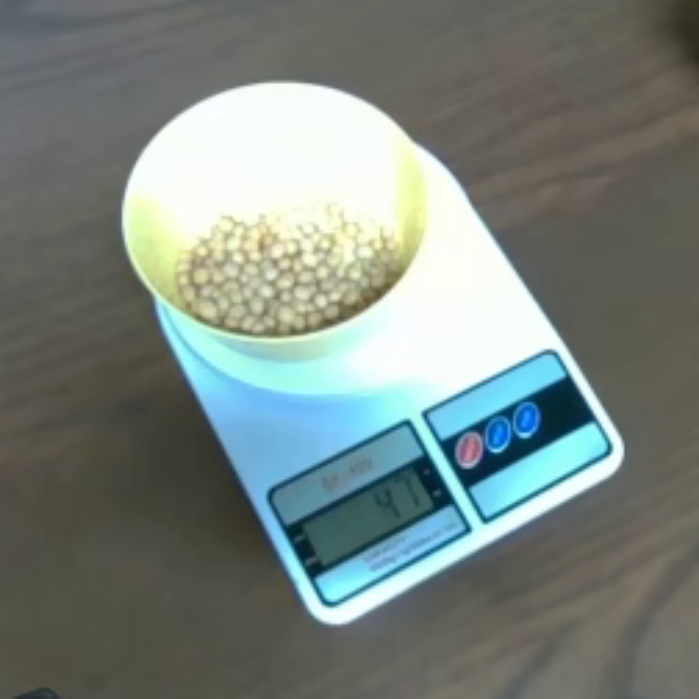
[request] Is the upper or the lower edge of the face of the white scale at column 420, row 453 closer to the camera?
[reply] Lower
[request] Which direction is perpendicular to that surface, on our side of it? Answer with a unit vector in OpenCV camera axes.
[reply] x=-0.03, y=-0.39, z=-0.92
